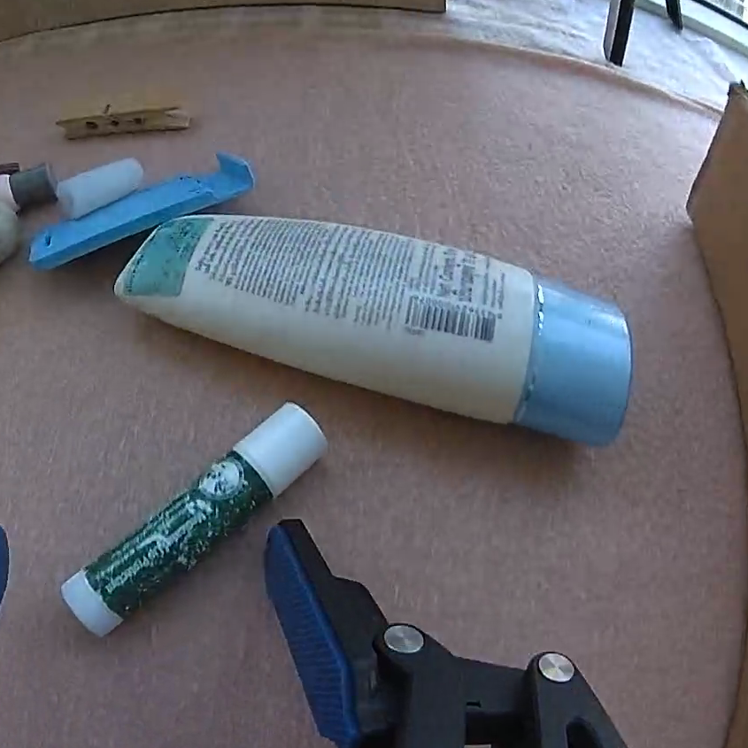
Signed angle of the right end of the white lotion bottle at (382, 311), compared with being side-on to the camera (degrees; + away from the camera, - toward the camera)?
-10
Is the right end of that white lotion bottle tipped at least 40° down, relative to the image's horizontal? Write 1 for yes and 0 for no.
0
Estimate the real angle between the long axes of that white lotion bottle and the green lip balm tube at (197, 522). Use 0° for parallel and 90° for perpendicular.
67°.
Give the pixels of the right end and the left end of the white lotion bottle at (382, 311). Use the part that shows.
(632, 390) and (119, 253)
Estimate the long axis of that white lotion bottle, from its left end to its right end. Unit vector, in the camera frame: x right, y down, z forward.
[0.96, 0.27, -0.12]
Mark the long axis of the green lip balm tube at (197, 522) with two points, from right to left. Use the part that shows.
(313, 418) and (76, 619)
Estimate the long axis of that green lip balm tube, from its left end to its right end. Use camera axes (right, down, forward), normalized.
[0.64, -0.61, 0.47]
